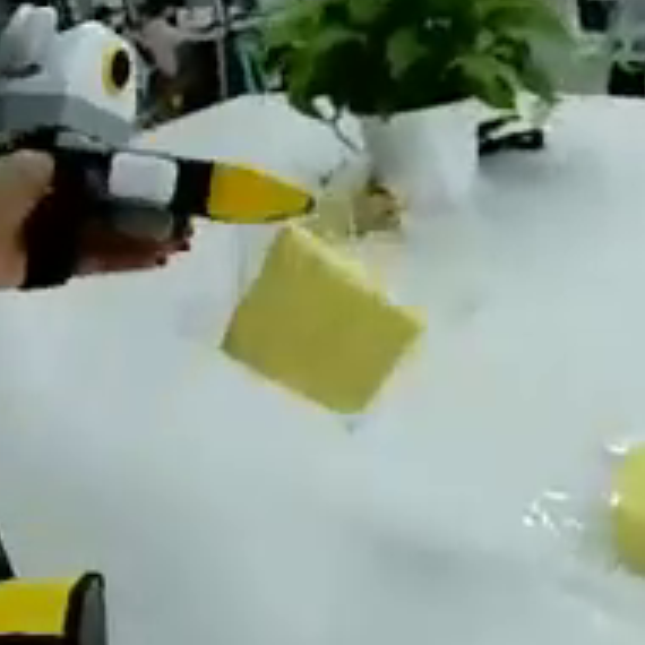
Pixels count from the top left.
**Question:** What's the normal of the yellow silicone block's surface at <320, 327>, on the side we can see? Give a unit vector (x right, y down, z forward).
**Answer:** (0.00, 0.31, -0.95)

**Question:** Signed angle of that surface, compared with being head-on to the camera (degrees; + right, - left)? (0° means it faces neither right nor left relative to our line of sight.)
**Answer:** 0

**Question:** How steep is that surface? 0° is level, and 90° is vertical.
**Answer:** 81°

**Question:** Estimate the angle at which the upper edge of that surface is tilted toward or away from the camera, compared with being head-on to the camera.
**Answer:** 19° toward

